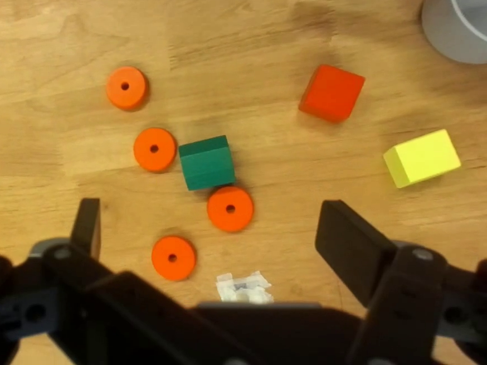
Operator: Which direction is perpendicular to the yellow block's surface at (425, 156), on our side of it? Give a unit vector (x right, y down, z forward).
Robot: x=0.05, y=0.04, z=-1.00
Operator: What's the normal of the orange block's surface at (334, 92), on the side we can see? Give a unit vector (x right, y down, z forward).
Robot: x=0.03, y=0.02, z=-1.00
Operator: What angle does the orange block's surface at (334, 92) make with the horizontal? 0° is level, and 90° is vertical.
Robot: 1 degree
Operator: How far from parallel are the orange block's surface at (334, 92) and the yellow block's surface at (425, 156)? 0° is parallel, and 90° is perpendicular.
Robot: 2 degrees
